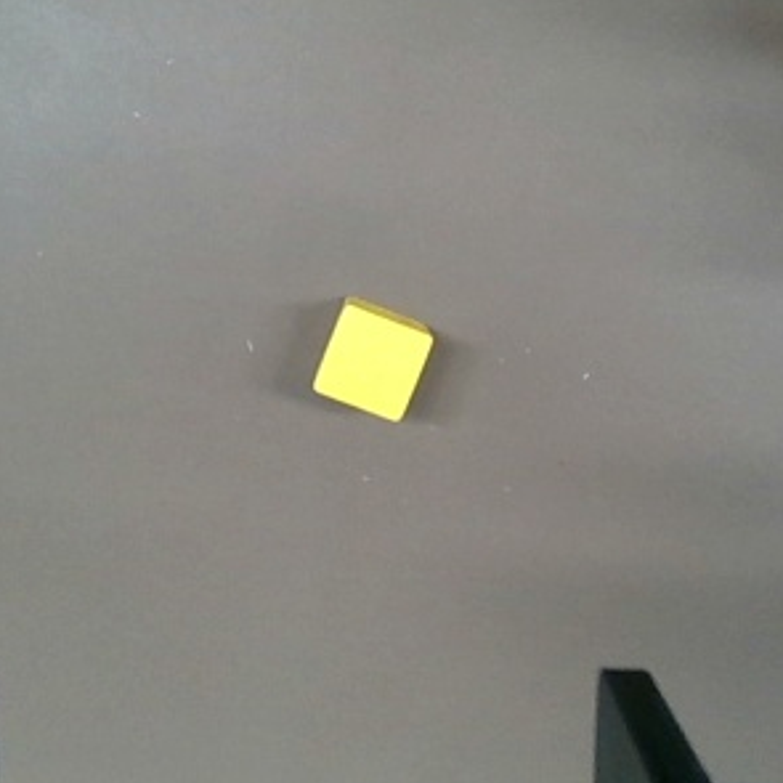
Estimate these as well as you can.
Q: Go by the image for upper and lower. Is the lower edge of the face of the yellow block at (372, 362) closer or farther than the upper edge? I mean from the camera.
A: farther
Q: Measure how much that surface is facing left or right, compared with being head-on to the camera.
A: 1 degree left
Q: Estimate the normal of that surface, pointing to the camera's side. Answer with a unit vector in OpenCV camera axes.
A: (0.00, 0.18, -0.98)
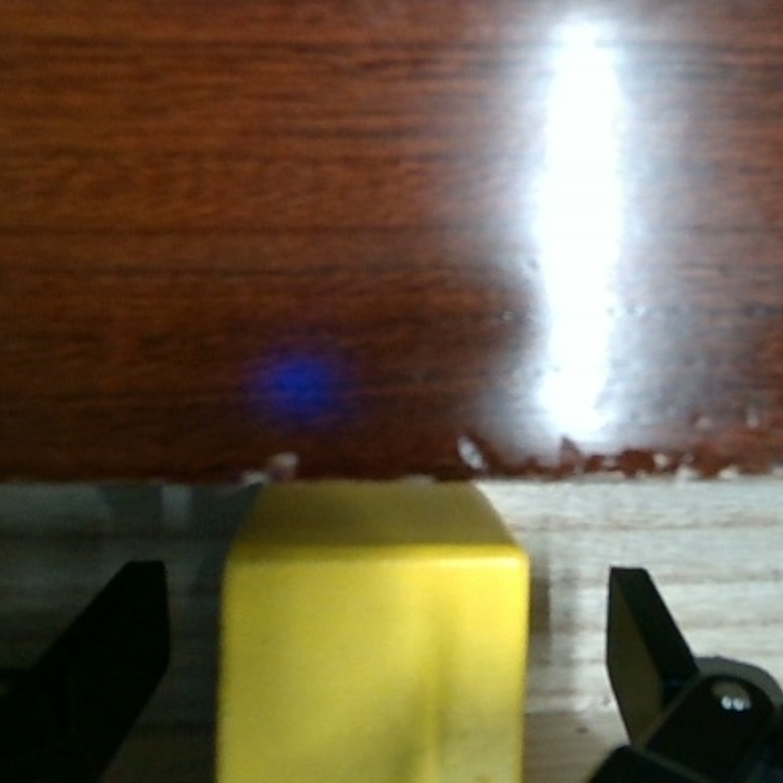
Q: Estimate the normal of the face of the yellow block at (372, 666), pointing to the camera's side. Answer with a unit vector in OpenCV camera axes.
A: (0.07, 0.08, -0.99)
